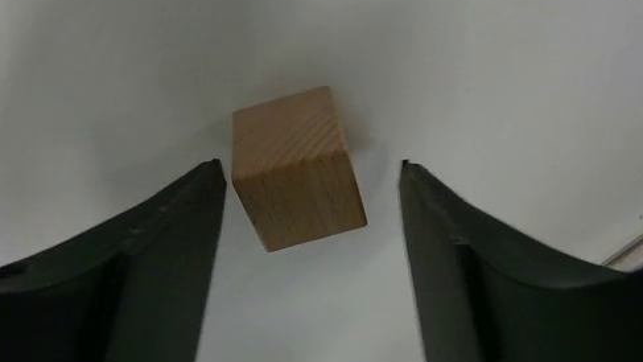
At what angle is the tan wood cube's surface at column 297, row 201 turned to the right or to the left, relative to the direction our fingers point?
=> 8° to the right
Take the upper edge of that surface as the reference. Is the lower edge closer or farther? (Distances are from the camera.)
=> Farther
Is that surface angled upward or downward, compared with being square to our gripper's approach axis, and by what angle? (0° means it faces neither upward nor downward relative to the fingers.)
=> 16° upward
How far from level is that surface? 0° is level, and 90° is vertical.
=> 1°
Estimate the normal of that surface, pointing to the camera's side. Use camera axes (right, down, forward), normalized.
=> (0.12, 0.67, -0.74)
